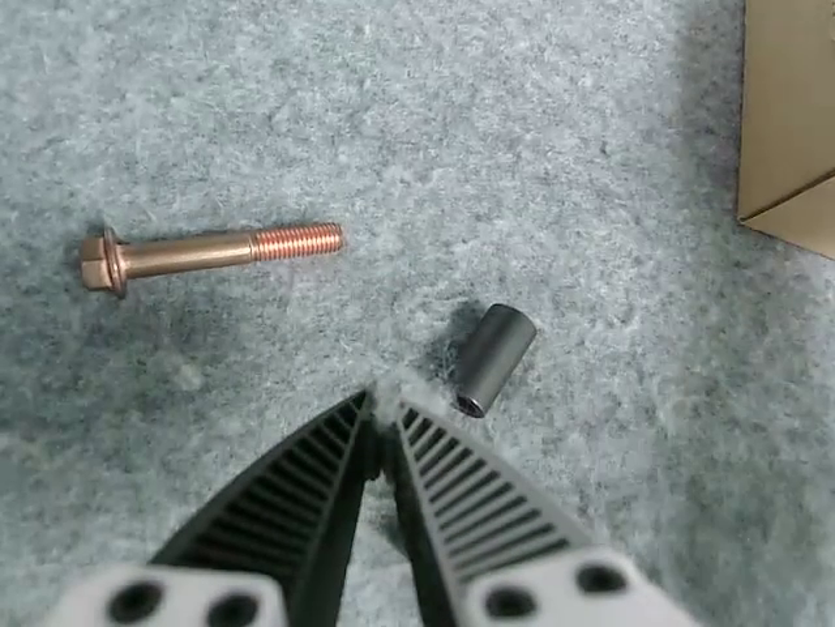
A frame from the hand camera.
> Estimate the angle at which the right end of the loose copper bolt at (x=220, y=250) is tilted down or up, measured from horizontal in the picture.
7° up
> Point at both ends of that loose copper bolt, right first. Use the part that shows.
(x=343, y=234) and (x=80, y=268)
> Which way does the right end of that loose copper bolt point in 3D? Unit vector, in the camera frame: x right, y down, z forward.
[0.93, -0.17, 0.34]
